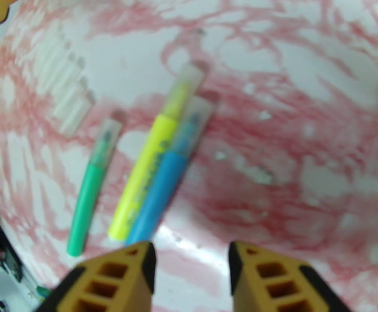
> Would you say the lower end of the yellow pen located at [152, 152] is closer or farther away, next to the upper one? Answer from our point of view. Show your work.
Ends: lower [116, 241]; upper [194, 65]
Axis, upper to lower (right, down, forward): (-0.42, 0.90, 0.08)
Result: Farther away
